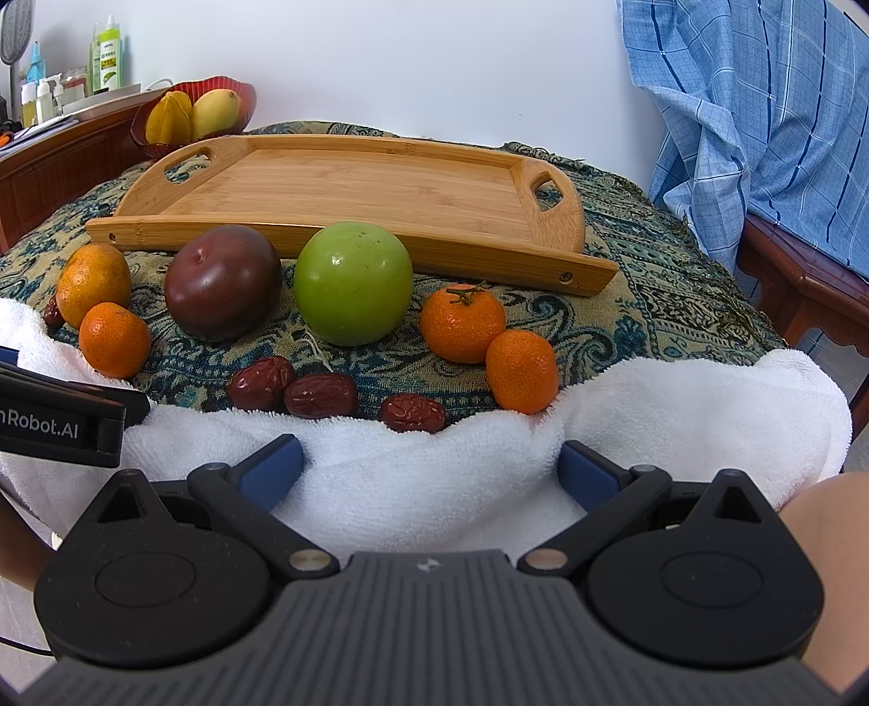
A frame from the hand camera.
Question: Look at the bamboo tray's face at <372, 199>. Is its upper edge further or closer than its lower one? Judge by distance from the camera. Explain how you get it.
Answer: Normal (right, down, forward): (0.11, -0.74, -0.66)
Result: further

